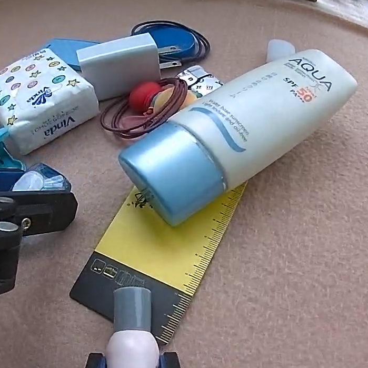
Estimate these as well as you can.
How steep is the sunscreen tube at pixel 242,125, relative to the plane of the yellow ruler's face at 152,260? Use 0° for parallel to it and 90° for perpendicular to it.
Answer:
7 deg
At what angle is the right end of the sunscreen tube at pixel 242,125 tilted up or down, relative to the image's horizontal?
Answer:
34 deg up
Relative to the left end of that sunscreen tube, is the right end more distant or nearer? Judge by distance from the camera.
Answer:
More distant
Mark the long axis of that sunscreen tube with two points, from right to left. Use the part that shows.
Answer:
342,60 and 143,196
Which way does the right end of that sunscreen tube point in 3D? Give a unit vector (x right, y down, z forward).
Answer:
x=0.77, y=-0.58, z=0.27
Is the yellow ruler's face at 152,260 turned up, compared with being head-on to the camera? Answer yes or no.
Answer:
Yes
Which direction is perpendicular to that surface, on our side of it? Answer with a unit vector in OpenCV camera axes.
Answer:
x=-0.02, y=-0.60, z=-0.80
